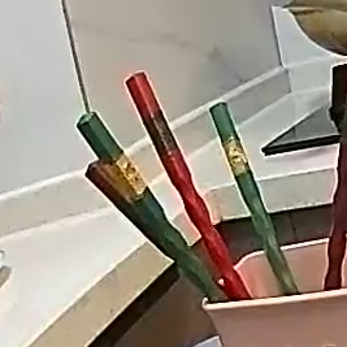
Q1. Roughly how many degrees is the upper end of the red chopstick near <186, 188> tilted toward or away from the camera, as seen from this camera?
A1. 0 degrees.

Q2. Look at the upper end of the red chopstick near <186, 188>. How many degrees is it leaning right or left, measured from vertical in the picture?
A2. 25 degrees left.

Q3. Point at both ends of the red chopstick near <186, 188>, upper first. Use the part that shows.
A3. <133, 73> and <242, 302>

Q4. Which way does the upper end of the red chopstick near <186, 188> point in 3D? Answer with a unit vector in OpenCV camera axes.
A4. (-0.46, -0.89, 0.02)

